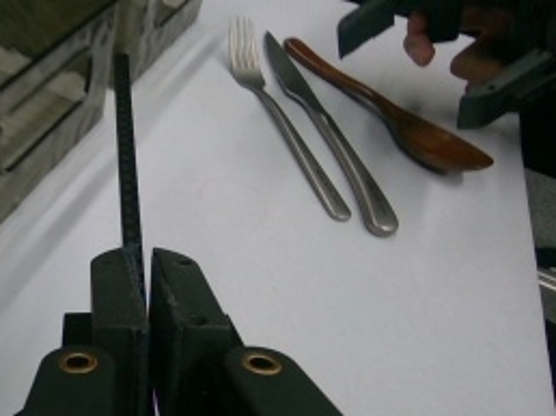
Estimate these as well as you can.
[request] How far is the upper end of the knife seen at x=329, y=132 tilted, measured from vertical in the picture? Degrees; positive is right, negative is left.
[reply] -34
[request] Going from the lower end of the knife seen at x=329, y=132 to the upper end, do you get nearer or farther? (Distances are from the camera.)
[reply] farther
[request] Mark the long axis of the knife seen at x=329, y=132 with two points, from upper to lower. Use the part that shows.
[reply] x=263, y=35 and x=395, y=231
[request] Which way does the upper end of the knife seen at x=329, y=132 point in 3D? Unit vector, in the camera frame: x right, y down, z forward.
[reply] x=-0.35, y=-0.73, z=0.59
